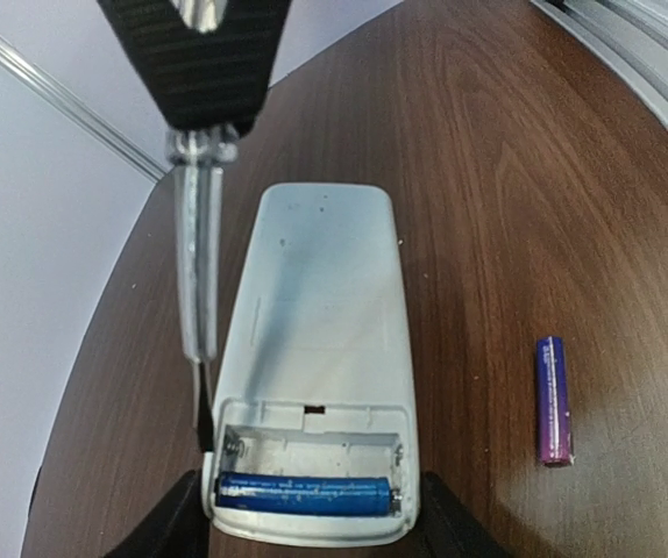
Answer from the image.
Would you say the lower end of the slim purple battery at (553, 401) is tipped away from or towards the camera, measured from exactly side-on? Towards.
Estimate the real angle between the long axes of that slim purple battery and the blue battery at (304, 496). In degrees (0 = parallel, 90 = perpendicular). 85 deg.
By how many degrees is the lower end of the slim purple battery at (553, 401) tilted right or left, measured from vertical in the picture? 4 deg right.
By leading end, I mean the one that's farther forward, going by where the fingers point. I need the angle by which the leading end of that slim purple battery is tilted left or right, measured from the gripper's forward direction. 10 deg right.
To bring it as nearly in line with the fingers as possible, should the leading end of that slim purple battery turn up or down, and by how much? Turn it 36 deg down.
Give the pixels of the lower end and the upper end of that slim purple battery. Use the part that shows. (555, 466) and (546, 337)
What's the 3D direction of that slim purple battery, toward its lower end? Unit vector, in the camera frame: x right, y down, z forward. x=-0.11, y=0.84, z=-0.53
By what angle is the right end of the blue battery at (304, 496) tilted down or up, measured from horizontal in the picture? 3 deg down.
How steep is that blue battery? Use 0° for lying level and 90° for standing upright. 39 deg.
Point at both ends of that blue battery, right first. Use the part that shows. (391, 497) and (217, 488)
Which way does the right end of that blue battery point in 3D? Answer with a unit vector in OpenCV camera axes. x=1.00, y=0.03, z=0.02
